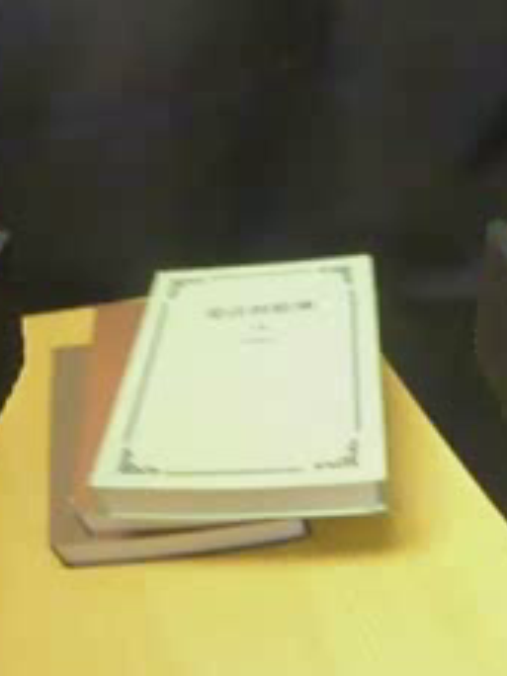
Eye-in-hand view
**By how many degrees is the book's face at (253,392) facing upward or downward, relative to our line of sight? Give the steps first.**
Normal (right, down, forward): (-0.24, -0.71, -0.66)
Result: Upward by 43°

